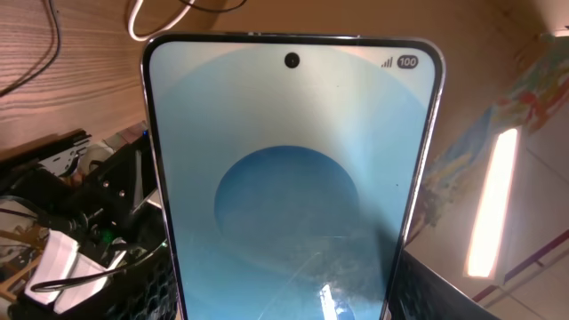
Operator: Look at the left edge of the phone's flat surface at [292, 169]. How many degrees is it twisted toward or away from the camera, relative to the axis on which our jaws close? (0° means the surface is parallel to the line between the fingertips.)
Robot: away from the camera by 2 deg
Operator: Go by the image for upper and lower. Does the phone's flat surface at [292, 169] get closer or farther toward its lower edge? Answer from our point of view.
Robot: farther
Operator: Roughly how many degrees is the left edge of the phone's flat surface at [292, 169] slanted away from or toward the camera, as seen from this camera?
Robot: away from the camera by 1 deg
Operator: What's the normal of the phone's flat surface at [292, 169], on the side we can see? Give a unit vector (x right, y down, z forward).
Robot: [-0.03, 0.36, -0.93]
